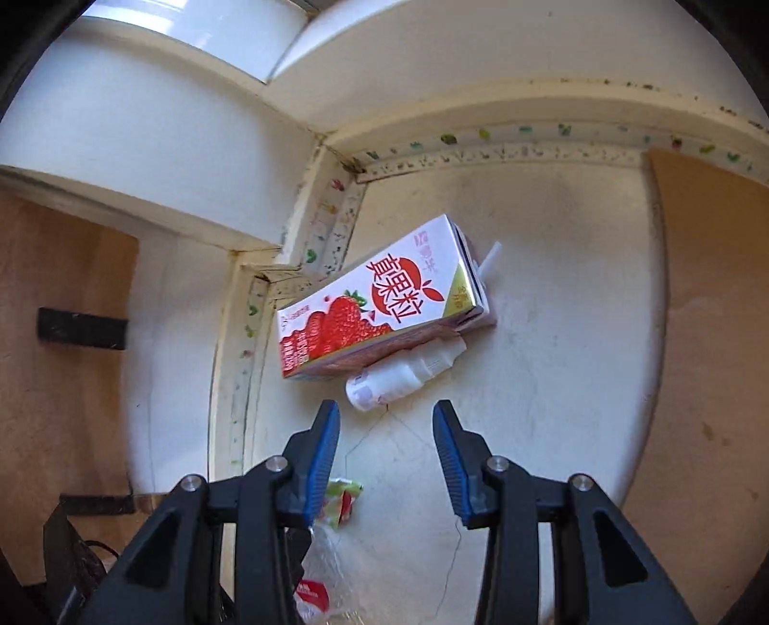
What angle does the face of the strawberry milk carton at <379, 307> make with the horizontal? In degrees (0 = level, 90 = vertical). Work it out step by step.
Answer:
Normal (right, down, forward): x=-0.59, y=-0.17, z=-0.79
Up: x=-0.59, y=-0.18, z=-0.78
Result: 1 deg
